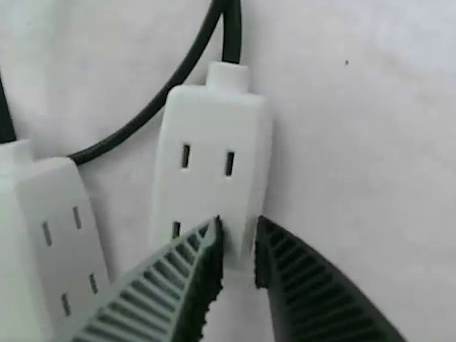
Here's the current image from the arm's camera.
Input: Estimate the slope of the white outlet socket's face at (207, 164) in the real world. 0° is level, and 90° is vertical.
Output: 2 degrees
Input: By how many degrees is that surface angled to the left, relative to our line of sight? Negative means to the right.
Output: 15
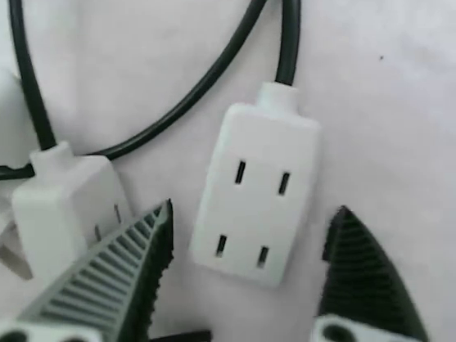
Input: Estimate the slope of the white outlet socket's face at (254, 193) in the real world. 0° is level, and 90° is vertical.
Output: 3 degrees
